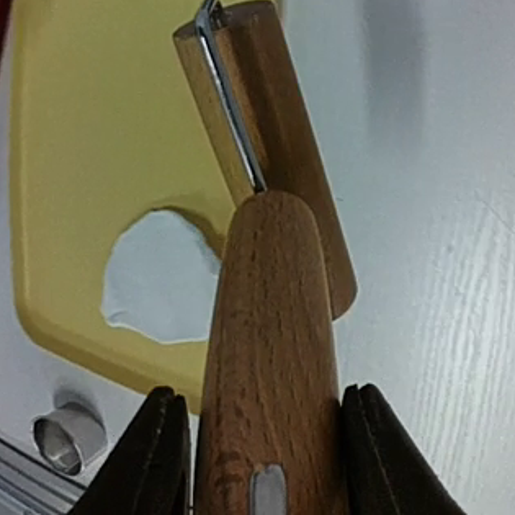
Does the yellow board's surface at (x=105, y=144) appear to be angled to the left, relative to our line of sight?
yes
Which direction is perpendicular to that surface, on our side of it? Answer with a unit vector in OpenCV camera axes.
[-0.45, 0.28, -0.85]
